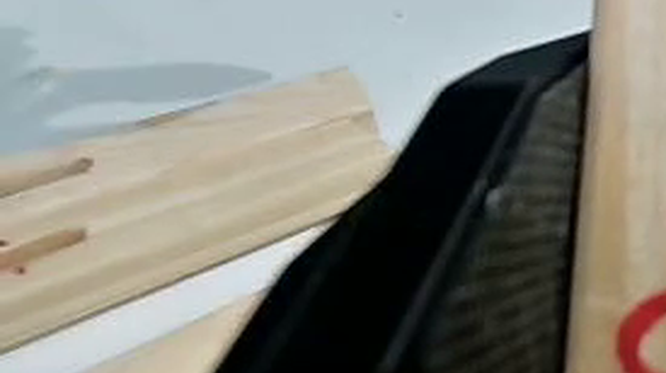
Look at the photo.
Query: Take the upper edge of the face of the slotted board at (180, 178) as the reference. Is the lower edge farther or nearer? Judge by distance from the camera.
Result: Nearer.
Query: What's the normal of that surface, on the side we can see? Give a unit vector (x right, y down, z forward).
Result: (-0.09, -0.72, -0.69)
